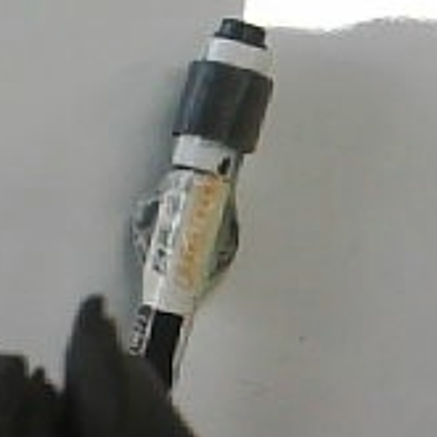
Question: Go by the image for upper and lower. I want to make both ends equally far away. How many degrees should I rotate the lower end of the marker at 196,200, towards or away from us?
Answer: Turn it towards us by 5°

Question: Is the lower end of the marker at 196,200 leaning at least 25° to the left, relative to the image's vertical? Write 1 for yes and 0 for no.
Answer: 0

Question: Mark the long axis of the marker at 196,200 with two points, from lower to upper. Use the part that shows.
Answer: 147,379 and 246,21

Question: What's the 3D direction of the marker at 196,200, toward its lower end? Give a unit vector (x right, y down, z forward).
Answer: x=-0.27, y=0.96, z=0.09

